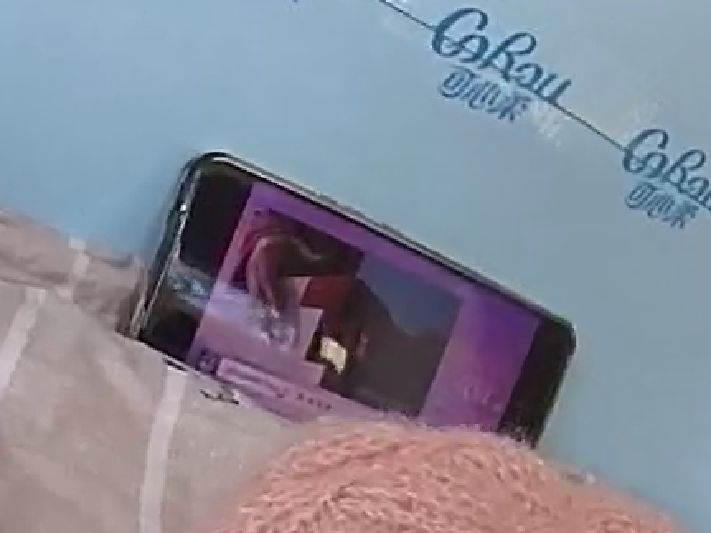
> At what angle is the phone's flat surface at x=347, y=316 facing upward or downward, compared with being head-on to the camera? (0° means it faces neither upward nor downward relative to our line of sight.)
4° down
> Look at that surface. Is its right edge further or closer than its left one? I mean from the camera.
Further
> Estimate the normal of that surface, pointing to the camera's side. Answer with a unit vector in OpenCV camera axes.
(0.50, 0.03, -0.86)
